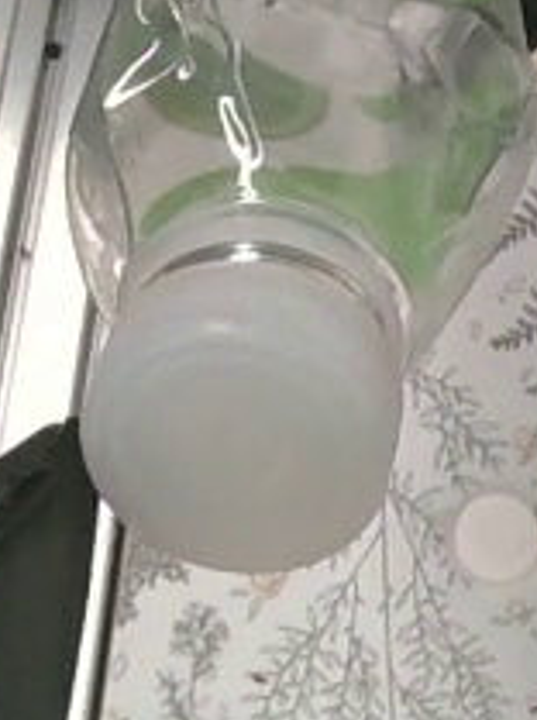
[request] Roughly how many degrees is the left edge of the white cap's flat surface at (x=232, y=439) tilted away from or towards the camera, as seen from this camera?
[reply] away from the camera by 5 deg
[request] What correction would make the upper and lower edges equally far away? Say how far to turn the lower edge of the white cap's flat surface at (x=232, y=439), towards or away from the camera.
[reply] turn it towards the camera by 33 deg
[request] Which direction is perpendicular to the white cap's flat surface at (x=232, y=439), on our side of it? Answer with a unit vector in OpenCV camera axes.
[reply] [-0.06, 0.49, -0.87]
